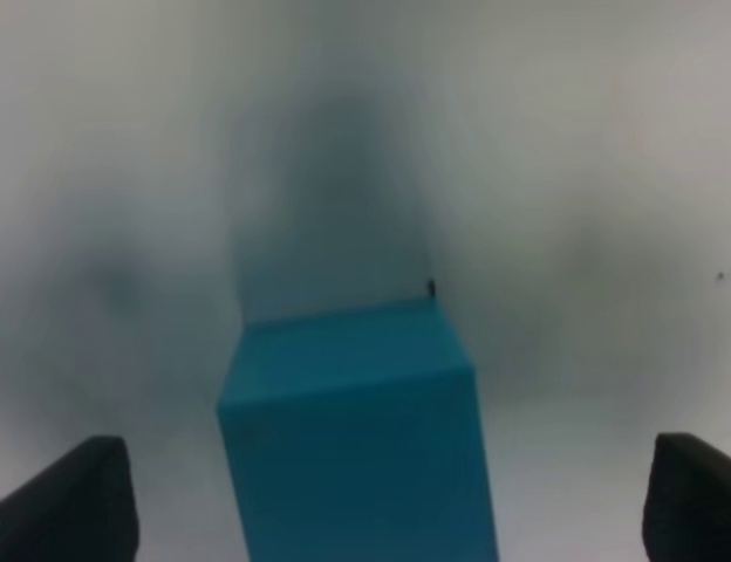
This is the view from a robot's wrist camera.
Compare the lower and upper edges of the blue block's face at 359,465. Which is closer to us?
The upper edge

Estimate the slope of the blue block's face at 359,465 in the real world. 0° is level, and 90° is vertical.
1 degree

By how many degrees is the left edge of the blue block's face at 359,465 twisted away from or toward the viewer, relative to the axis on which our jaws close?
Toward the viewer by 4 degrees

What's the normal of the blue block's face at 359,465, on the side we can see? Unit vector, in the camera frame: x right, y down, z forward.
[0.05, 0.22, -0.98]

